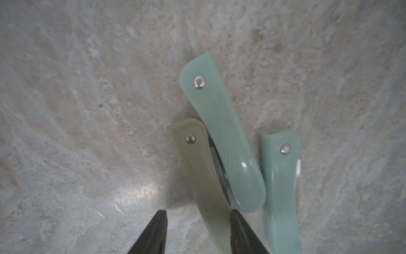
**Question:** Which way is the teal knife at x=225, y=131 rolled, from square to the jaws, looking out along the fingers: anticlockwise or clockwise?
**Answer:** anticlockwise

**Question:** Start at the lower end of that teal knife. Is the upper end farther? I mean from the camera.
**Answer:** no

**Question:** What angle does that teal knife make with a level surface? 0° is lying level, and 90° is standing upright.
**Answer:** 3°

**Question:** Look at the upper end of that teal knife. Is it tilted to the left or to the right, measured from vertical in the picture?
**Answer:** left

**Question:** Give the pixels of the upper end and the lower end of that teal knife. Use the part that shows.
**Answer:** x=192, y=59 and x=260, y=209

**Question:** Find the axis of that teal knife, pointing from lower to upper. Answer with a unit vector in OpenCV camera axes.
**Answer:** [-0.45, -0.88, -0.17]

